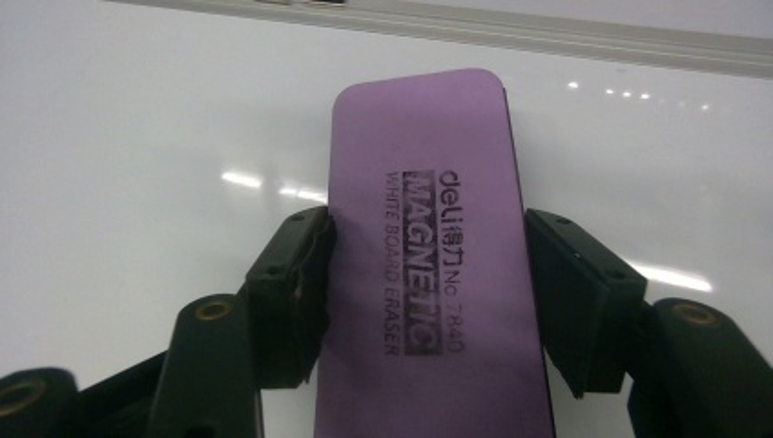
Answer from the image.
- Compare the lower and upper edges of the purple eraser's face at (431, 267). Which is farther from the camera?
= Upper
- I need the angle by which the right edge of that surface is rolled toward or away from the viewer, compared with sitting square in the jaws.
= Toward by 10°
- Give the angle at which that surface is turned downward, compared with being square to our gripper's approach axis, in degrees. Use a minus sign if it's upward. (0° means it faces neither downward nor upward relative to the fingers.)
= -37
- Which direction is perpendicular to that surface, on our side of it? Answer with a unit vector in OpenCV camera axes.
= x=-0.17, y=-0.33, z=-0.93
